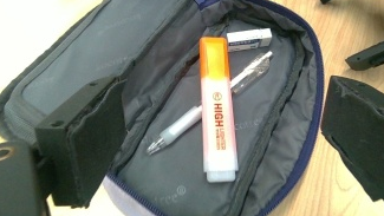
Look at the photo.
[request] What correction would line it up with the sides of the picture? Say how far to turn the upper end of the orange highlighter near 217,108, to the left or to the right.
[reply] turn it 4° right
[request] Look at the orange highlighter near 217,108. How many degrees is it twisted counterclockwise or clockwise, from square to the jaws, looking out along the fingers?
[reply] 4° CCW
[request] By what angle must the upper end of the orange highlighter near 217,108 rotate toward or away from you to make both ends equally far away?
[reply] turn it 21° toward me
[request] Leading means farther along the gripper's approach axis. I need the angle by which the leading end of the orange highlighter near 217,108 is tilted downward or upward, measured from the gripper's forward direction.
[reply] 50° up
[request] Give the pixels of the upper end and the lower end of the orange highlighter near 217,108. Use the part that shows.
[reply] 212,36 and 222,181
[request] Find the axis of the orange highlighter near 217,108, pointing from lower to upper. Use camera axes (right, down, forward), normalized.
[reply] (-0.03, -0.94, 0.34)
